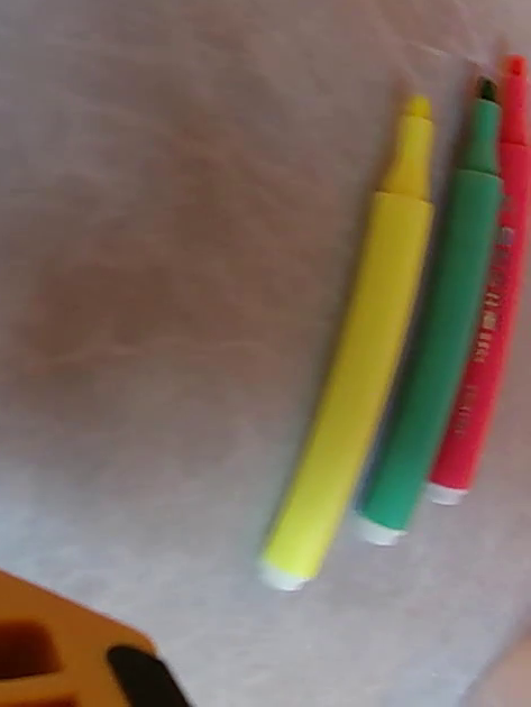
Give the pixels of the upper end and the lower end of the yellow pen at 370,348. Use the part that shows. 417,95 and 278,588
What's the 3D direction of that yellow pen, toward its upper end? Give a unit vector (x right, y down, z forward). x=0.28, y=-0.96, z=-0.07
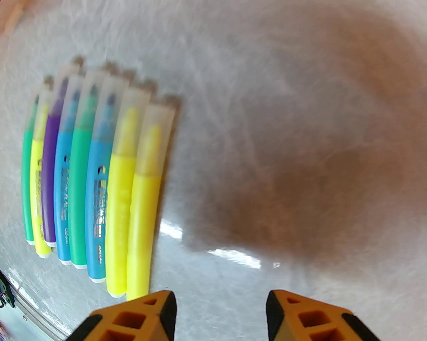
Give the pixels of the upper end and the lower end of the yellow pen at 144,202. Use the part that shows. 161,104 and 137,301
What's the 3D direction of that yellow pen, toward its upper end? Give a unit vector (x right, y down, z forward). x=0.20, y=-0.98, z=-0.10
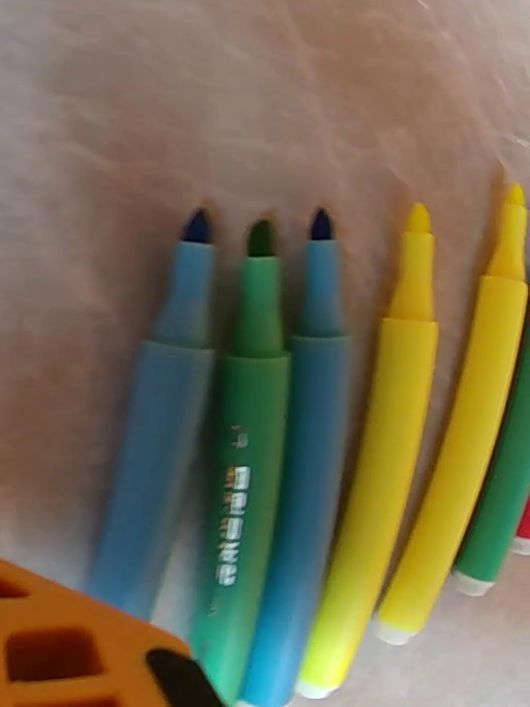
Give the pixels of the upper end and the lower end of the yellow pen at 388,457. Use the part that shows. 415,204 and 310,698
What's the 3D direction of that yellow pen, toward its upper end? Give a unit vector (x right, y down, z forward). x=0.11, y=-0.99, z=-0.04
